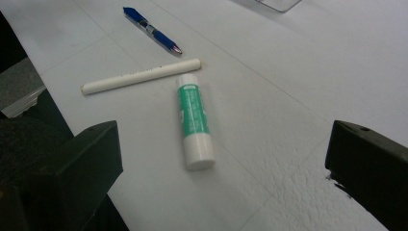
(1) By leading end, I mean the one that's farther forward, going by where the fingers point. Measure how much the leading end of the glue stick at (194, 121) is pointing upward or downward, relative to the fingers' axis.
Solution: 41° up
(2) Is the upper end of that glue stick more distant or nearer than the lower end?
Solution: more distant
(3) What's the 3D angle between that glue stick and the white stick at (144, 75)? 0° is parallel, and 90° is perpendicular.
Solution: 89°
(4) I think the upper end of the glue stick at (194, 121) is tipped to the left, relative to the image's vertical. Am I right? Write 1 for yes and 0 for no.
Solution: 1
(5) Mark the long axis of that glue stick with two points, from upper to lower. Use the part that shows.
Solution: (185, 74) and (203, 169)
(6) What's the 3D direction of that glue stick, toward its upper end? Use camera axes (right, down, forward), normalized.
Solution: [-0.19, -0.84, 0.51]
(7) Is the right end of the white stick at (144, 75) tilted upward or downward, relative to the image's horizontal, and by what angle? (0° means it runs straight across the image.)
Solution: 13° up
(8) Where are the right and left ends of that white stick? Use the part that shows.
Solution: (200, 63) and (81, 90)
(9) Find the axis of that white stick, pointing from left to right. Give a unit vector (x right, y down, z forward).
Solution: [0.97, -0.23, 0.02]
